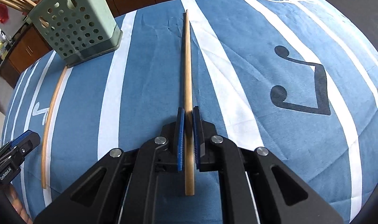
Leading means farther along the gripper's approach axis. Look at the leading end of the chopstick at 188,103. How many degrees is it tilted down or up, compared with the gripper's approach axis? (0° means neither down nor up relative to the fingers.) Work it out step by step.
Ends: upper 187,9; lower 189,195
Axis, lower to upper (right, down, forward): x=-0.01, y=-0.91, z=0.41
Fingers: x=0.00, y=-0.49, z=0.87
Result: 36° up
